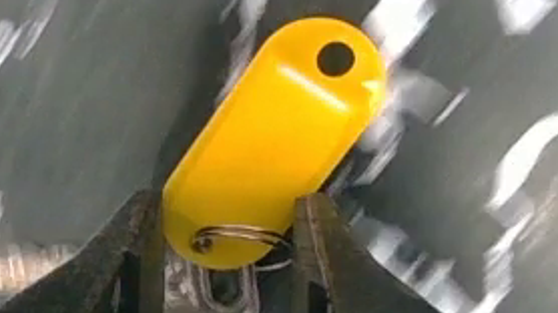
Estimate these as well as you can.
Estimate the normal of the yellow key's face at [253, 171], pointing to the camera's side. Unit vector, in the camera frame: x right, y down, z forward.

(-0.07, 0.48, -0.88)

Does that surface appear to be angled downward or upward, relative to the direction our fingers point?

upward

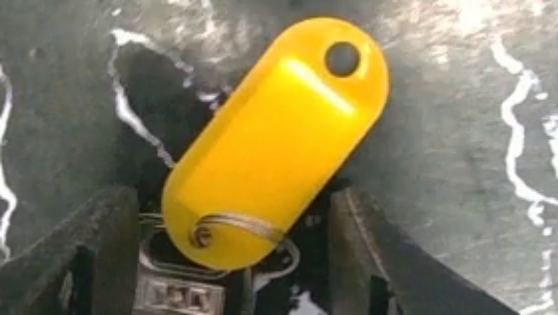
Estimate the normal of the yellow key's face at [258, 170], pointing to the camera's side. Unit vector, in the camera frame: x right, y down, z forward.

(-0.05, 0.39, -0.92)

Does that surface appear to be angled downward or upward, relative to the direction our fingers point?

upward

